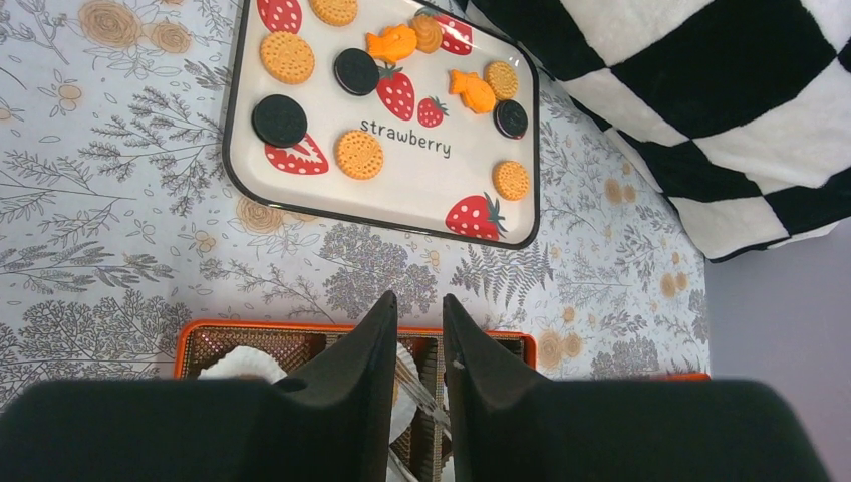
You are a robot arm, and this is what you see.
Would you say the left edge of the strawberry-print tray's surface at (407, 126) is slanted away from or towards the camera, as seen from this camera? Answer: towards
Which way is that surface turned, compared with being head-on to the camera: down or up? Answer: up
